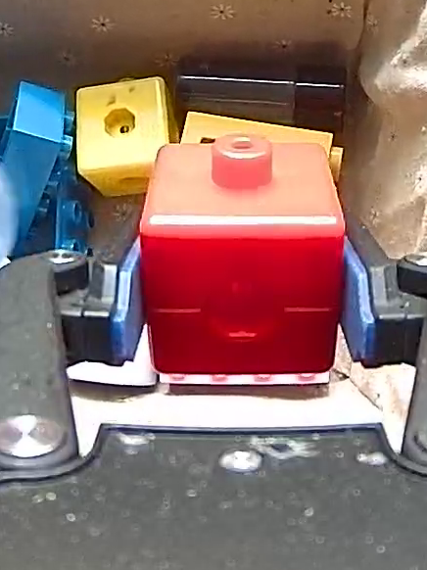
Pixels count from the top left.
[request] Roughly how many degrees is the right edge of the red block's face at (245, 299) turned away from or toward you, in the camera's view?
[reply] 0°.
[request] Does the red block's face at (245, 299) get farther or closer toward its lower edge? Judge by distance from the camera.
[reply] Farther.
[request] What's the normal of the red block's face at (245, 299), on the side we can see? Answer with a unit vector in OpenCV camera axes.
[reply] [-0.04, 0.57, -0.82]
